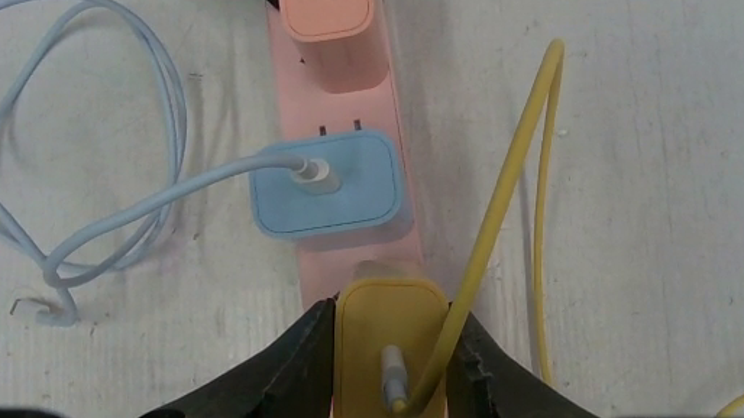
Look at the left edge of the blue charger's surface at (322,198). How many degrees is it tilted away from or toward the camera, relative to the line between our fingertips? 5° away
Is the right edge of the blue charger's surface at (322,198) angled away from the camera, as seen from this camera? No
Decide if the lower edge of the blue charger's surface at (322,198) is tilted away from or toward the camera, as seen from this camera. Toward
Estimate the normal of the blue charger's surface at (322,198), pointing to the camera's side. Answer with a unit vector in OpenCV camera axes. x=-0.16, y=-0.14, z=-0.98
